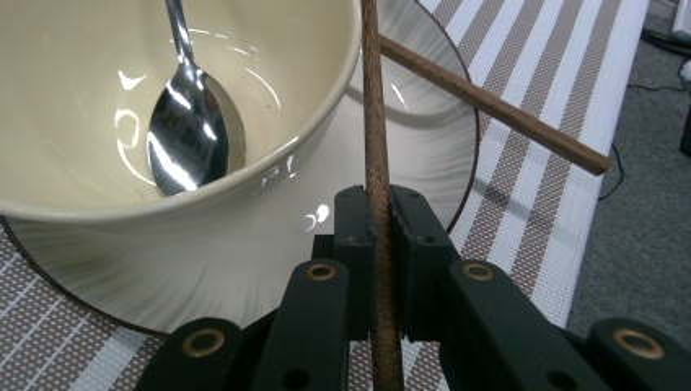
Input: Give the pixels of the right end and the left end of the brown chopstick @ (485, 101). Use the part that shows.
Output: (606, 170) and (377, 41)
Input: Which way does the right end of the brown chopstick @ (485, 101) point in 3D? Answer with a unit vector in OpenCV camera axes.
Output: x=0.82, y=0.54, z=-0.17
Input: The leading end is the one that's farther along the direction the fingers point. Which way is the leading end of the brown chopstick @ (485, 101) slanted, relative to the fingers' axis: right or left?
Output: Left.
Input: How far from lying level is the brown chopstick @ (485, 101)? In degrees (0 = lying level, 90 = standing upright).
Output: 2 deg.
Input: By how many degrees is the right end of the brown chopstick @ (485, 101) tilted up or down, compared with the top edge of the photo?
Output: 29 deg down.
